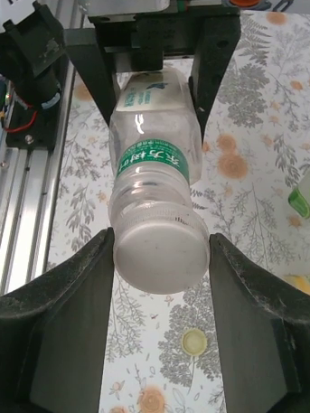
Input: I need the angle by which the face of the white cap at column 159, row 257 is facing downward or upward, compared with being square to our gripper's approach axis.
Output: 22 deg upward
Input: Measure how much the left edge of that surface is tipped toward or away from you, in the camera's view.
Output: 2 deg away from me
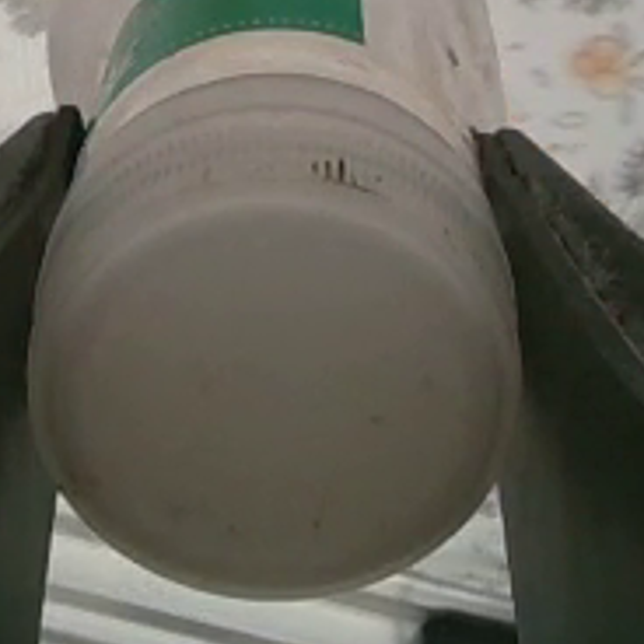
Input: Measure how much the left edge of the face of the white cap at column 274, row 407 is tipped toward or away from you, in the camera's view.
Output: 2 deg away from me
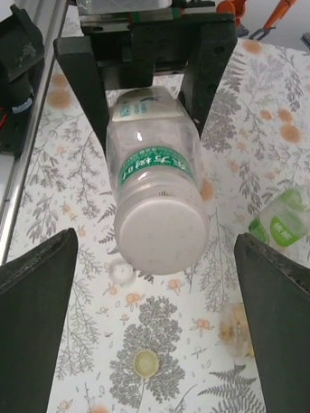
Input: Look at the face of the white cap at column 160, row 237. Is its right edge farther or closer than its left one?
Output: Farther
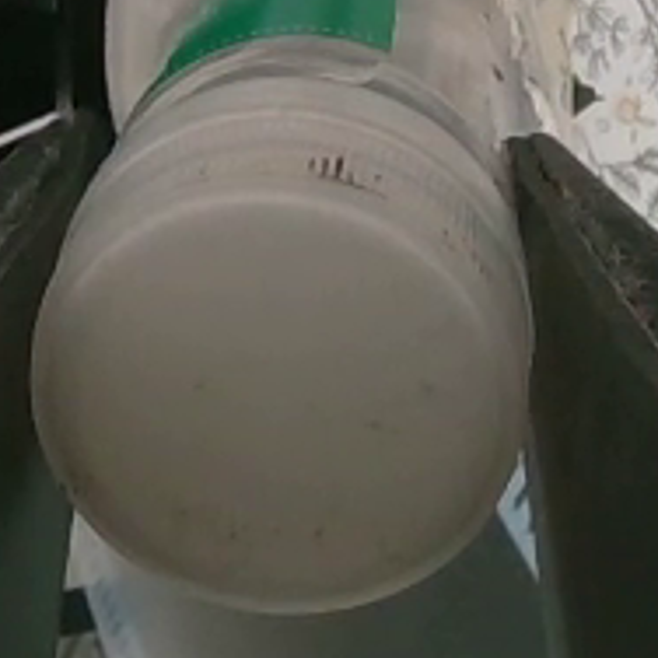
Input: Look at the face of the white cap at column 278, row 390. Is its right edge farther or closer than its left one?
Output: Closer
